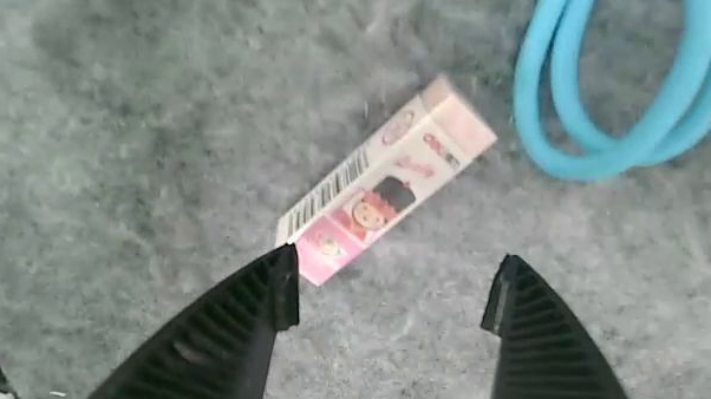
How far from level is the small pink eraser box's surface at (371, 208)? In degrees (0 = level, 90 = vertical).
4°
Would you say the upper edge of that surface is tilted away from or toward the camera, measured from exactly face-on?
toward the camera
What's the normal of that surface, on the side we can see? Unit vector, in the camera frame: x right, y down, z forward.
x=-0.06, y=0.45, z=-0.89
